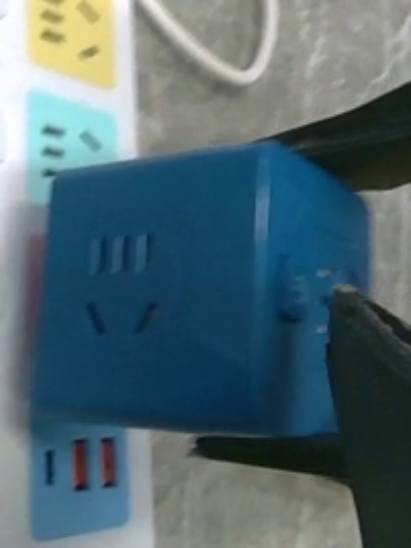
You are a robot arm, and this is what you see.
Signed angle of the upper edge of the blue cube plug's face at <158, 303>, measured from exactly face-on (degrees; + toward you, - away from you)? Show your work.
Normal (right, down, forward): [-0.52, -0.16, -0.84]
Result: -9
